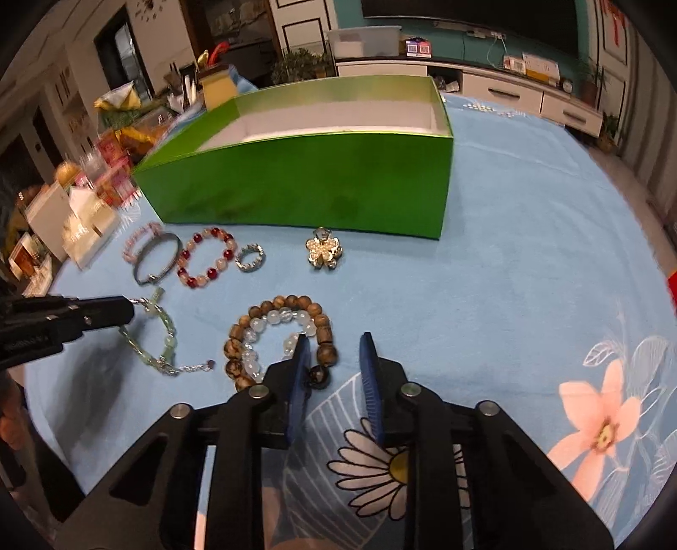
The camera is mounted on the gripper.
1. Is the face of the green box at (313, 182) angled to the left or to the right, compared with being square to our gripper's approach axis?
Left
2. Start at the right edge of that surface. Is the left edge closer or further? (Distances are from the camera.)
Further
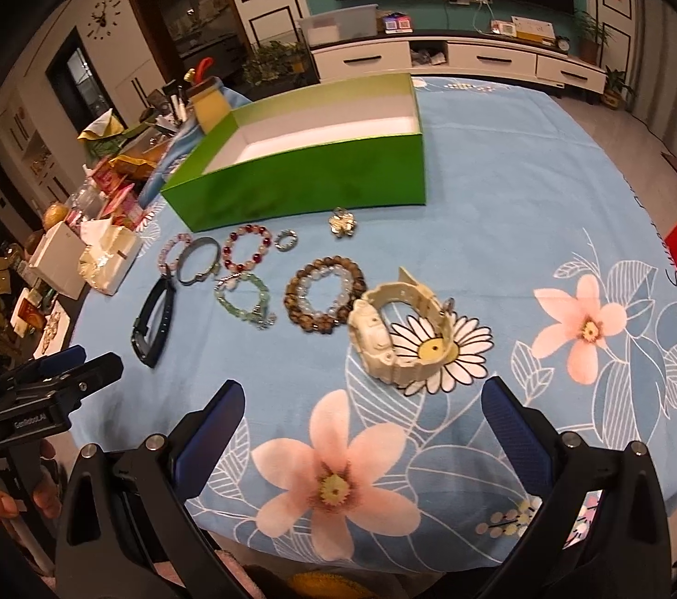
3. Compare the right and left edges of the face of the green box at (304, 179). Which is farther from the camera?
Left
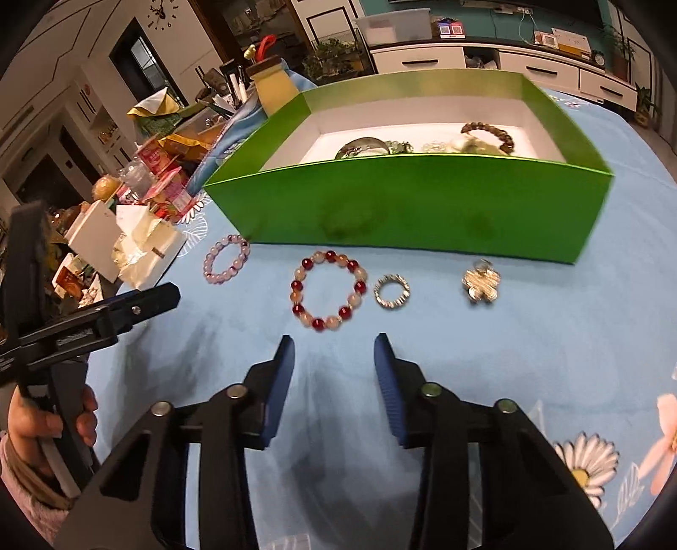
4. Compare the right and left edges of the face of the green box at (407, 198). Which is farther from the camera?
Left
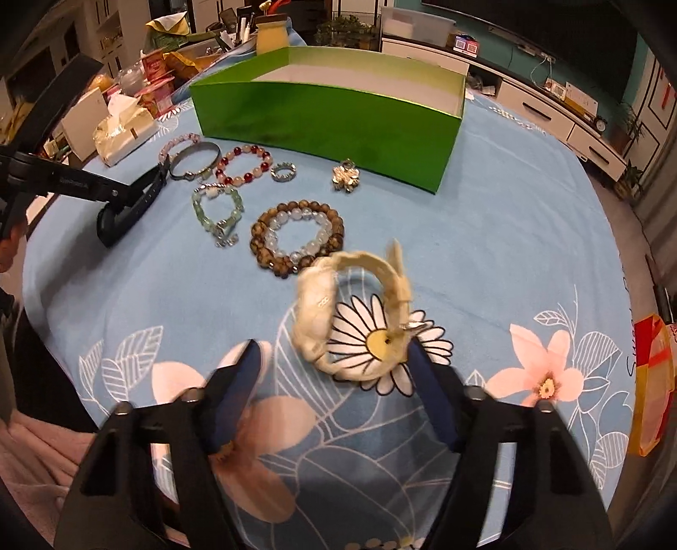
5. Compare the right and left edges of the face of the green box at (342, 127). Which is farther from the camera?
Left
